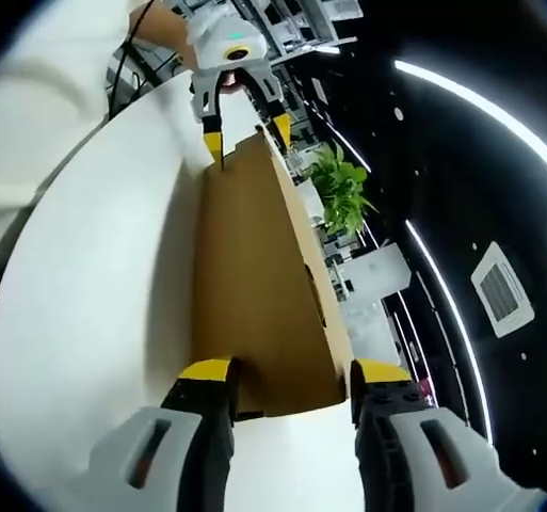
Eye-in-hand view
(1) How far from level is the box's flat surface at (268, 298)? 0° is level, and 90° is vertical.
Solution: 87 deg
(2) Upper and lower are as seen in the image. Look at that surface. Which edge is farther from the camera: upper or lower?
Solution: upper
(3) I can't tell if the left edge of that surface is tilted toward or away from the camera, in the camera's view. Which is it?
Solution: away
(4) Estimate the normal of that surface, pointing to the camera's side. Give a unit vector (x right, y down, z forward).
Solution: [-0.48, -0.47, -0.74]
